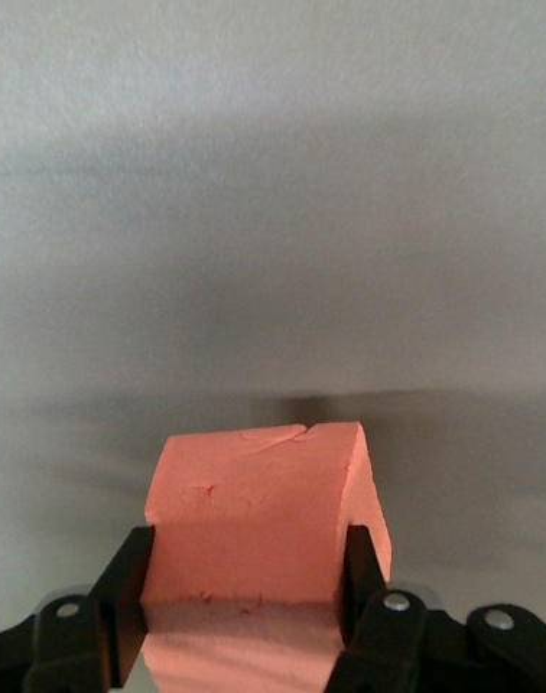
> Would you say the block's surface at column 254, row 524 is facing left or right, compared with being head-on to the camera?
left
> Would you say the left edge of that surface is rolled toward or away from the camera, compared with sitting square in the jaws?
away from the camera
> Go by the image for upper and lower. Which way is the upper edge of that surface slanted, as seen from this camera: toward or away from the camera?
away from the camera
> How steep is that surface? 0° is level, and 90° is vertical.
73°
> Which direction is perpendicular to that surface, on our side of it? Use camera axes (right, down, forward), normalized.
(-0.23, -0.77, -0.59)
